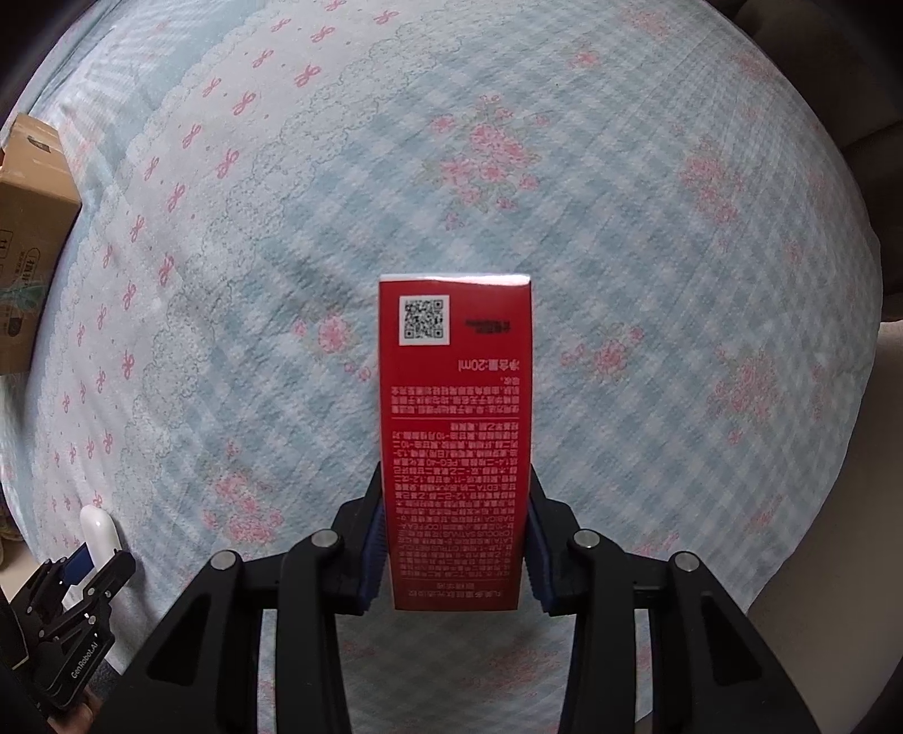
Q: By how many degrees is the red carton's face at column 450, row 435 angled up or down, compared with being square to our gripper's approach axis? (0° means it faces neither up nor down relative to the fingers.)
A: 10 deg up.
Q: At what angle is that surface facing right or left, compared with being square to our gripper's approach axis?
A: 2 deg left.
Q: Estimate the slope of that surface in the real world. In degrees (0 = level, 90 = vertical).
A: 1 deg.
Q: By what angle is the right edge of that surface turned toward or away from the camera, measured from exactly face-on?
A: 2 deg toward.
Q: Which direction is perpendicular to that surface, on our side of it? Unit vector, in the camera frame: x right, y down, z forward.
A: x=-0.03, y=0.03, z=-1.00
